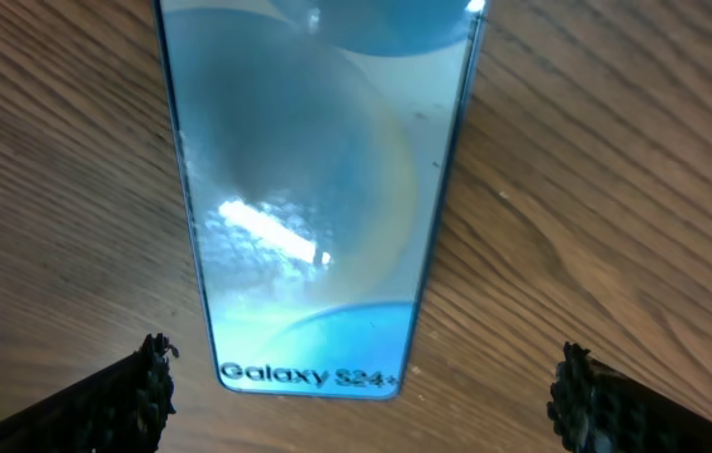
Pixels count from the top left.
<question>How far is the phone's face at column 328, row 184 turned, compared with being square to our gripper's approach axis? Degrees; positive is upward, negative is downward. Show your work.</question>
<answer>Normal (right, down, forward): [-0.02, 0.54, -0.84]
Fingers: [0.03, -0.44, 0.90]
Result: -7</answer>
